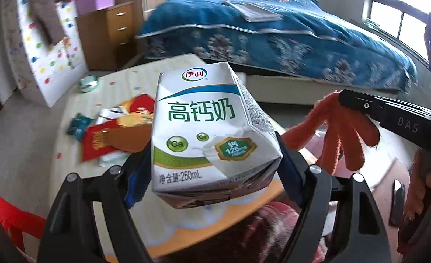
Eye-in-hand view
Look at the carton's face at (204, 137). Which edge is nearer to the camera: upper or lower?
Lower.
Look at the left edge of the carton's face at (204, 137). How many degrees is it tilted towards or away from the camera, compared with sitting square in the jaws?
0 deg.
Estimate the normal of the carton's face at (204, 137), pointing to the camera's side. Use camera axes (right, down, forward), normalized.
[0.02, -0.54, -0.84]
